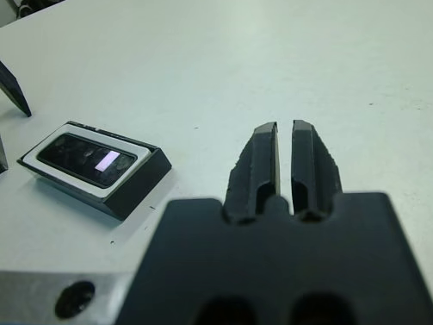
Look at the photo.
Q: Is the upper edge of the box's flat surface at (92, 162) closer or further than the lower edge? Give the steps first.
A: Normal (right, down, forward): (-0.30, -0.62, -0.73)
Result: further
